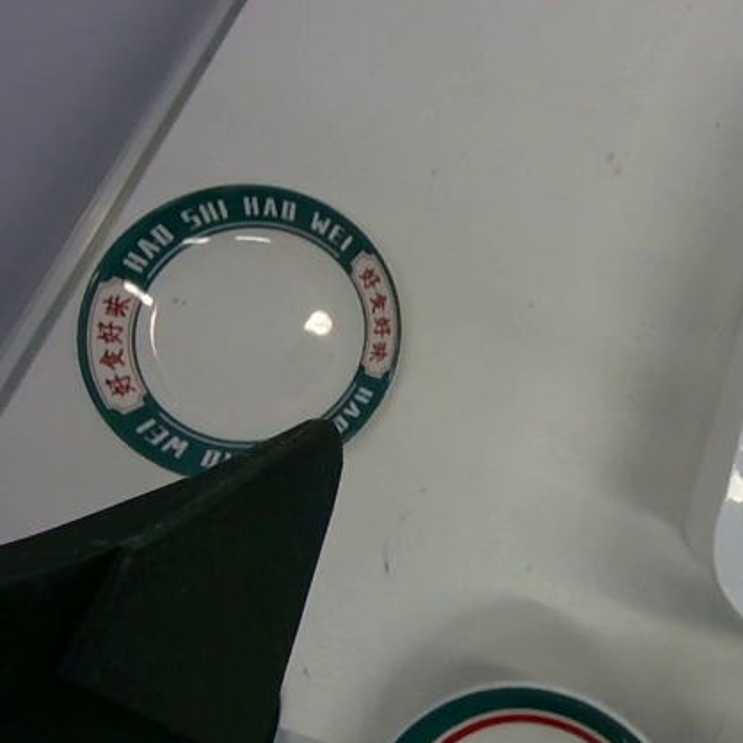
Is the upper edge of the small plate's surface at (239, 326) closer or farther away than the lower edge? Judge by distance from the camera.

farther away

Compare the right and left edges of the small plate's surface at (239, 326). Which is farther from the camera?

left

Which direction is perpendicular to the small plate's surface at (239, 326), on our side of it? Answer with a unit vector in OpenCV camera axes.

(-0.08, -0.13, -0.99)

